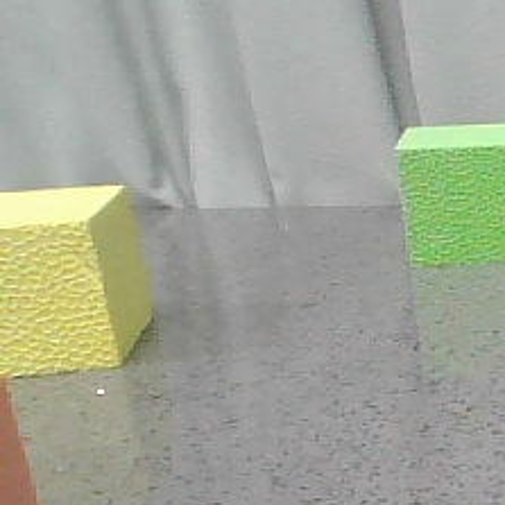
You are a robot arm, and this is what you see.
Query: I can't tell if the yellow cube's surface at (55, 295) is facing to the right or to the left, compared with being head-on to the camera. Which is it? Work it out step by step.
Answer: Normal (right, down, forward): x=-0.10, y=0.28, z=-0.95
Result: to the left
